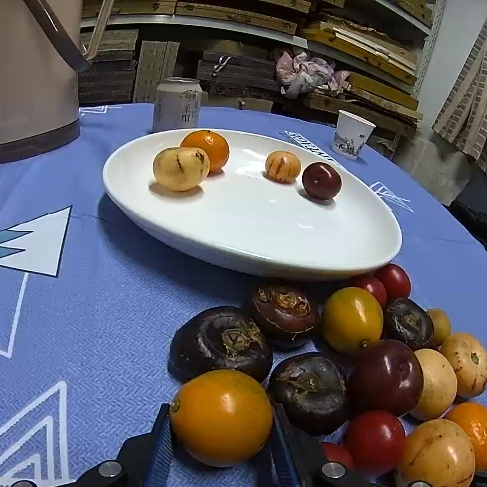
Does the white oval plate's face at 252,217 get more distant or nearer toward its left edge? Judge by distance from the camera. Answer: nearer
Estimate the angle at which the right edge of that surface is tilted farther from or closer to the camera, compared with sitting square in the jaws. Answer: farther by 9 deg
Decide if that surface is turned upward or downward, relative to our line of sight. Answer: up
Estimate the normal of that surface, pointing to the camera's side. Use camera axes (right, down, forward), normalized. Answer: x=0.22, y=-0.79, z=-0.57
